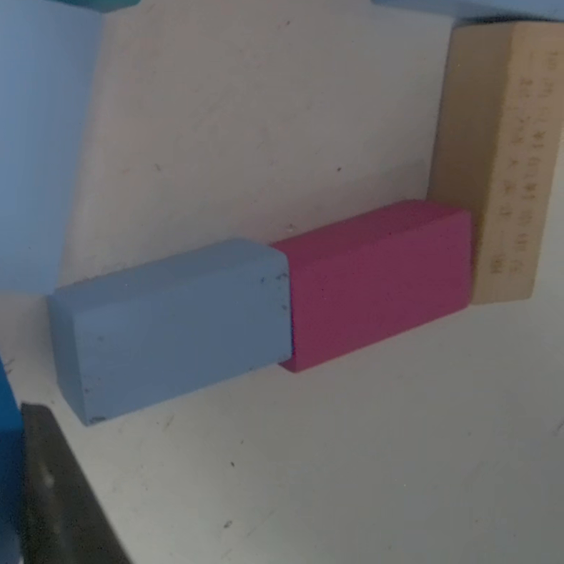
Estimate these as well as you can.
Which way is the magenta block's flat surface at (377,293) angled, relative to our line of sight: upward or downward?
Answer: down
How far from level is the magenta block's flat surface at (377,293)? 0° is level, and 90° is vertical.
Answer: 4 degrees
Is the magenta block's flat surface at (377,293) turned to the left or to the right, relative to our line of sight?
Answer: right
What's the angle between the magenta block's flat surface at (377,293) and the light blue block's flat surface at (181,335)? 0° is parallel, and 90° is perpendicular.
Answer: 2 degrees
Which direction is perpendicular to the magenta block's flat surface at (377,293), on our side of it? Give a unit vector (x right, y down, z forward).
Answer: (0.74, 0.28, -0.61)
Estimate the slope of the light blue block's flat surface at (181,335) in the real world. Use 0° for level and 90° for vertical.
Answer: 4 degrees
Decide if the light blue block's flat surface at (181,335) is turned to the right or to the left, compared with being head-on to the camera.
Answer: right
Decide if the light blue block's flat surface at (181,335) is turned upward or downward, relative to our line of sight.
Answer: down
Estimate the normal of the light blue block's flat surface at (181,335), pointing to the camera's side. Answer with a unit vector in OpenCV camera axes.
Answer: (0.72, 0.31, -0.63)
